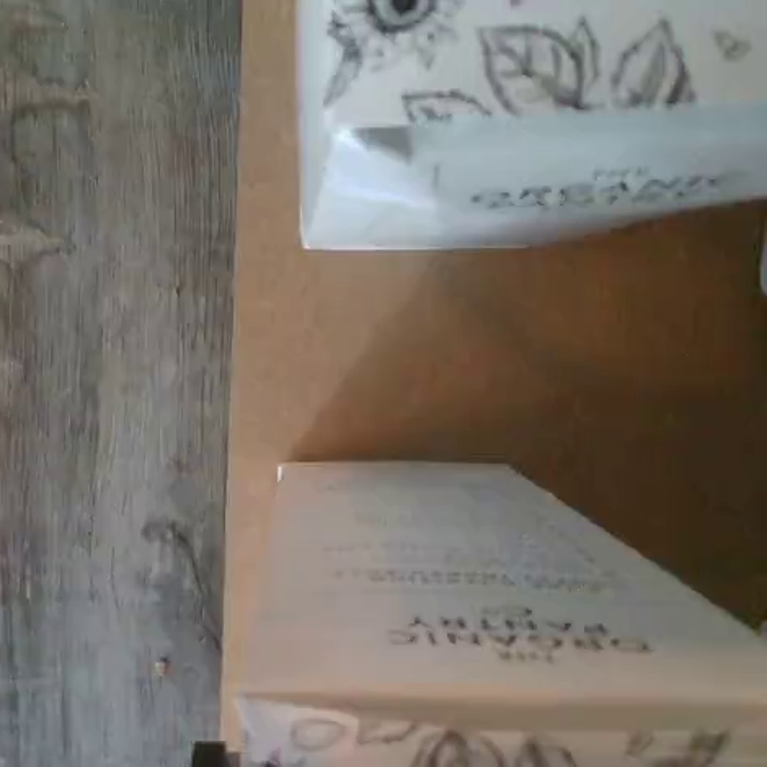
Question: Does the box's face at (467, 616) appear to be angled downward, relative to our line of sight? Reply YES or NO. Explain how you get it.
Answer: Normal (right, down, forward): (0.00, -1.00, -0.05)
Result: NO

